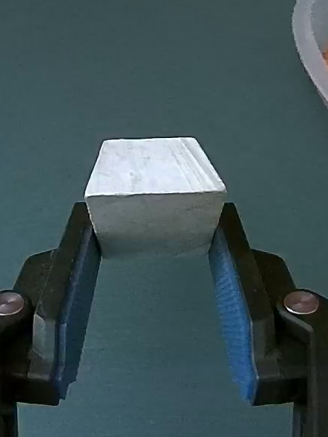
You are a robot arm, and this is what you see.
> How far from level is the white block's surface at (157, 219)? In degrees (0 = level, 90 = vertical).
71 degrees
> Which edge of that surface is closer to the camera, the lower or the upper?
upper
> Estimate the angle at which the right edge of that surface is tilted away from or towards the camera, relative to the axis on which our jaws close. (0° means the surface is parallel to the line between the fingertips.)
3 degrees away
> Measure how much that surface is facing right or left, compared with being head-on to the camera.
4 degrees right
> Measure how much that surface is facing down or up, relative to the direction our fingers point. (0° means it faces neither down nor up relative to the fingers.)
12 degrees down
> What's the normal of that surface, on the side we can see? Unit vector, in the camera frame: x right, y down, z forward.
(0.06, 0.68, -0.73)
